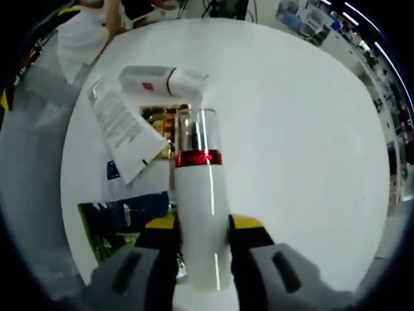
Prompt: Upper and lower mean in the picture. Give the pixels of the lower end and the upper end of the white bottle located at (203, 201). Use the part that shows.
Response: (213, 291) and (194, 109)

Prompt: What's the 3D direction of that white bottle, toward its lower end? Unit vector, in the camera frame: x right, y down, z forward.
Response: [0.11, 0.96, -0.27]

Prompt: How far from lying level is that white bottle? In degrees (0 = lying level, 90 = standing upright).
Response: 4 degrees

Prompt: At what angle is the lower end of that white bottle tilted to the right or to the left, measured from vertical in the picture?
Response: 6 degrees right

